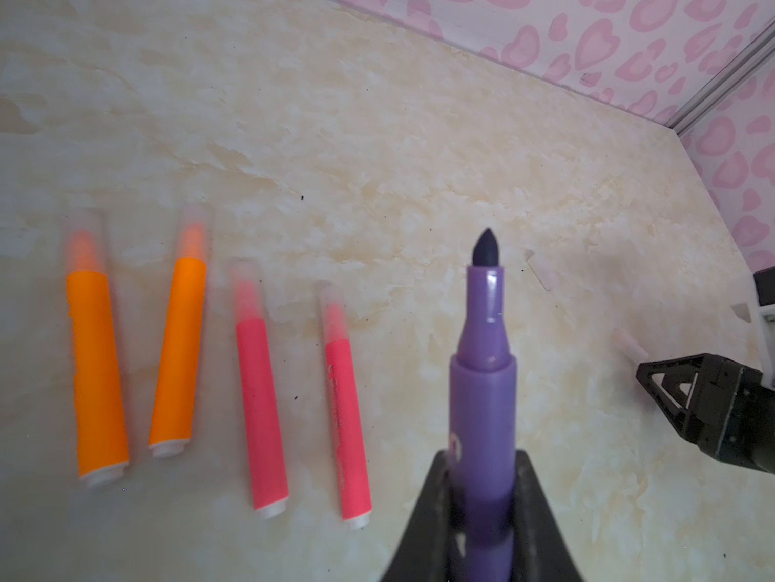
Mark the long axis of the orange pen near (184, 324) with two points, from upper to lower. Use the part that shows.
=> (199, 203) and (167, 456)
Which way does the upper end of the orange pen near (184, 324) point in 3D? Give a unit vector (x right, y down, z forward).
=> x=-0.12, y=-0.90, z=0.42
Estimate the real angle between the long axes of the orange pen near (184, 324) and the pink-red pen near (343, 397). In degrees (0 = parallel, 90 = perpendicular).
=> 5 degrees
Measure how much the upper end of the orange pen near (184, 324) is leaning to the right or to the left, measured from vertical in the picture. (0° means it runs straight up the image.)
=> 7 degrees right
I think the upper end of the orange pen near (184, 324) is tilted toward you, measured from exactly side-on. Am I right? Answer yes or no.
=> No
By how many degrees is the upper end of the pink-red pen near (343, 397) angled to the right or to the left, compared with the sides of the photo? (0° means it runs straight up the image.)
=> 8 degrees left
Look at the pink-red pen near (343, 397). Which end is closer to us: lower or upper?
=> Lower
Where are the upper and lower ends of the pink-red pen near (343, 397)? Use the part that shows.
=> (327, 284) and (360, 527)
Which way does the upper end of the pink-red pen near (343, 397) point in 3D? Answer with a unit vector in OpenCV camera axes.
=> x=-0.19, y=-0.90, z=0.39
